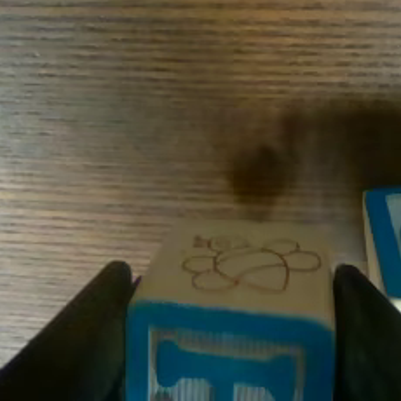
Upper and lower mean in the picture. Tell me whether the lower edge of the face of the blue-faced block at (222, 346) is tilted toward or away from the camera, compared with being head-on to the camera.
away
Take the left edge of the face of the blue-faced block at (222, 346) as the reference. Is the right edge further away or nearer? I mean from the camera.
nearer
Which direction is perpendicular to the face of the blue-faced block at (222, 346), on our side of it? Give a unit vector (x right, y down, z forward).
[-0.19, 0.36, -0.91]
